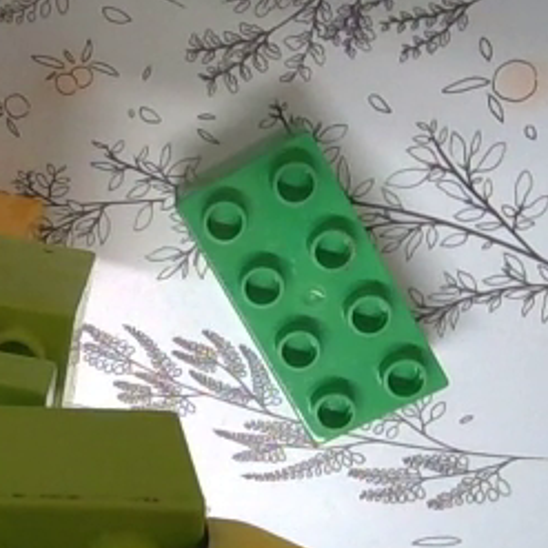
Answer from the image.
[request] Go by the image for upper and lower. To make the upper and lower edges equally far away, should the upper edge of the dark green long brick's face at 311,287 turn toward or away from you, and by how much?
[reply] turn it 16° away from me
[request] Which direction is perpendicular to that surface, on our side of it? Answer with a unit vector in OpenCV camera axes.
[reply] (0.11, 0.26, -0.96)
